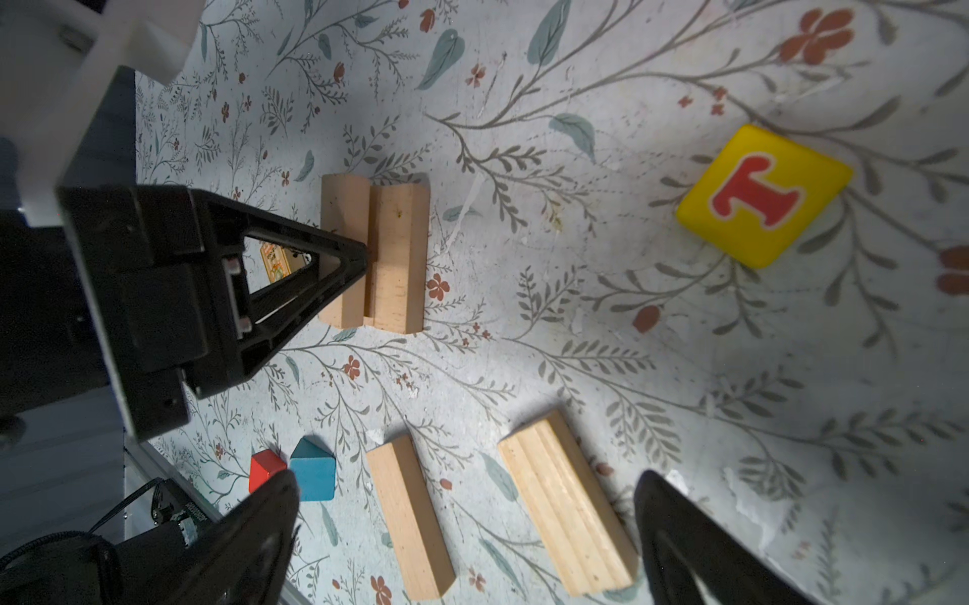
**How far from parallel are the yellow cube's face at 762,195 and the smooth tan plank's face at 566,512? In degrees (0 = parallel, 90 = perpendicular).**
1 deg.

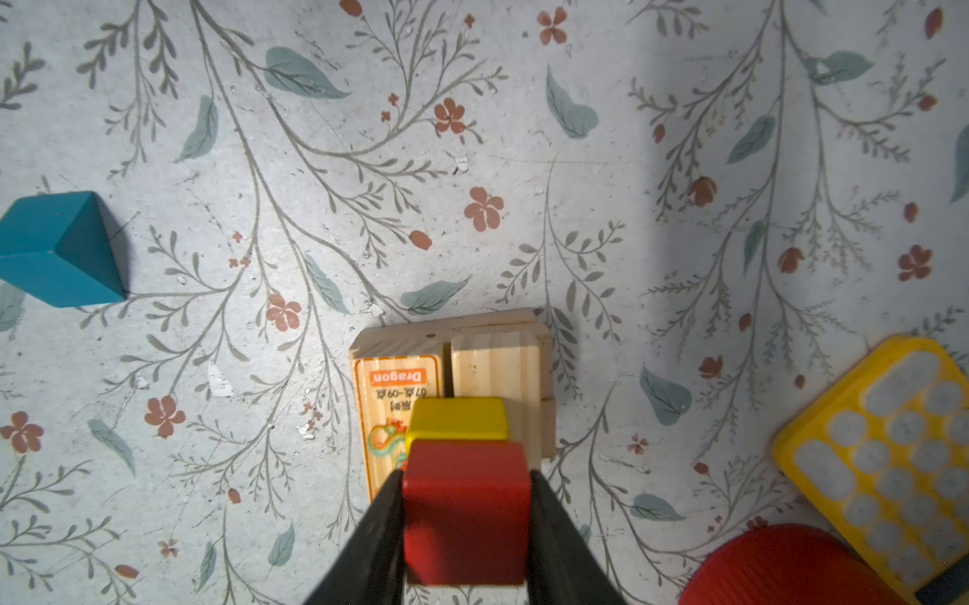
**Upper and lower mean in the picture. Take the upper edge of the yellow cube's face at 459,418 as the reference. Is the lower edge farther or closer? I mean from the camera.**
Closer.

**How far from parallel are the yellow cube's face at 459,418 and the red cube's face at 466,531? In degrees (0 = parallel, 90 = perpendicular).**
85 deg.

